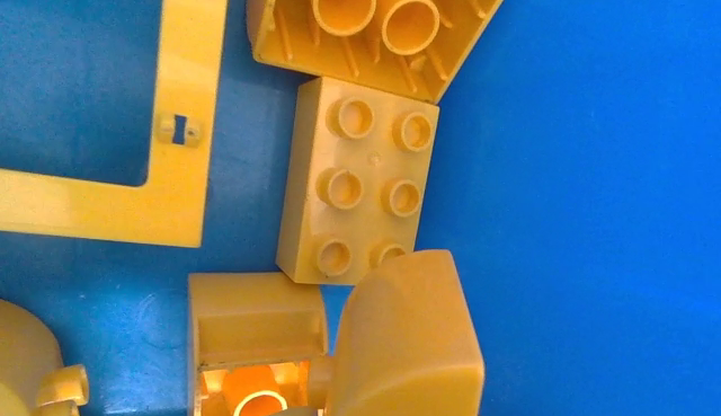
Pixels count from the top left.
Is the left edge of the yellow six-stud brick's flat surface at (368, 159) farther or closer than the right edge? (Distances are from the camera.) Closer
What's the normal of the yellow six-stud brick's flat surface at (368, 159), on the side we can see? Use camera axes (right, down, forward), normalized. x=0.38, y=0.15, z=-0.91
